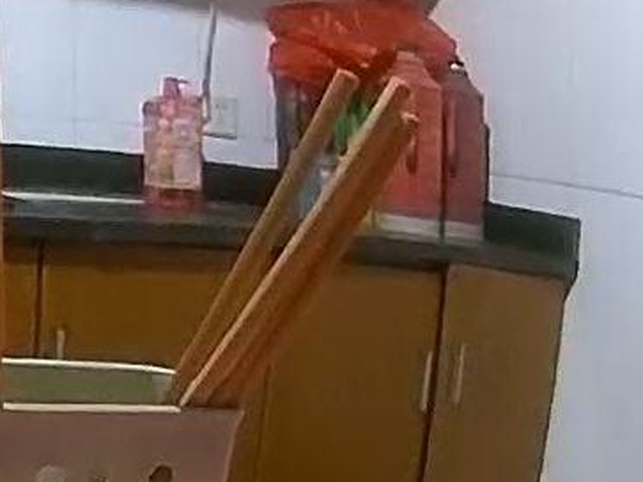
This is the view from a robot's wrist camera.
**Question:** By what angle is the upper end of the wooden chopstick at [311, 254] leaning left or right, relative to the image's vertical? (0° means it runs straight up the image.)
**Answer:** 33° right

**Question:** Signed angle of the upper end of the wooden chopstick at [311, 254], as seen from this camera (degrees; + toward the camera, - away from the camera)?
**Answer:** 7

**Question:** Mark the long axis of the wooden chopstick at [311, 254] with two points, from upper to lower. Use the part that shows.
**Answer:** [411, 94] and [202, 412]

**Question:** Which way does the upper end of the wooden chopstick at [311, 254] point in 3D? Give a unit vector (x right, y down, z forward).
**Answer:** x=0.59, y=-0.80, z=-0.11

